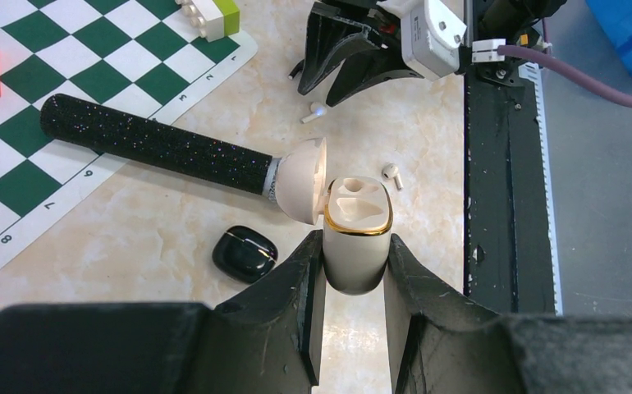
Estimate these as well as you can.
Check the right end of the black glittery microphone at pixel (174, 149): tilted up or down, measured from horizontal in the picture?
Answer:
down
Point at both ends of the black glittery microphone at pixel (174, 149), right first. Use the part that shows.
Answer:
(276, 178) and (41, 111)
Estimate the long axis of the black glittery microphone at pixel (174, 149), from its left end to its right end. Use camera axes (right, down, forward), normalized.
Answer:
x=0.96, y=0.27, z=0.09
